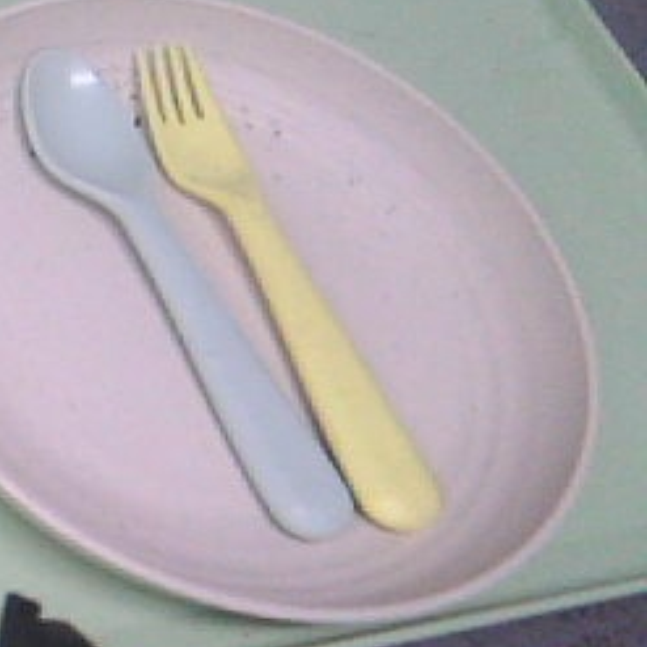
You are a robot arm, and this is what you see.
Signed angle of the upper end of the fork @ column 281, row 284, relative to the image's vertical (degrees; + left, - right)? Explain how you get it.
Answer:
Ends: upper column 146, row 50; lower column 423, row 528
Result: 30
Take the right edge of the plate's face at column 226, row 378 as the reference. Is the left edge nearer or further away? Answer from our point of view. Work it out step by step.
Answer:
Normal (right, down, forward): x=0.39, y=-0.53, z=-0.75
Result: Nearer.
